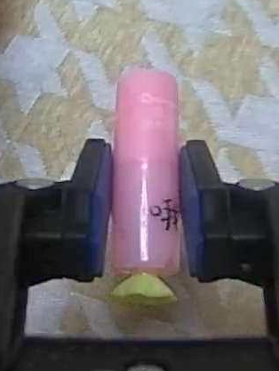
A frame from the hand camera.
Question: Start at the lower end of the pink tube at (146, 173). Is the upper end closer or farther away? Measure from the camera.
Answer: Farther away

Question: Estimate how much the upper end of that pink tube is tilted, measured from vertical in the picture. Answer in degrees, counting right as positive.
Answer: 1

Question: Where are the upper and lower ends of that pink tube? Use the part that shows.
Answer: (148, 67) and (143, 278)

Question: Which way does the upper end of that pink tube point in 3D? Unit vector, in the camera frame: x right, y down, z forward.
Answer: [0.03, -0.82, 0.57]

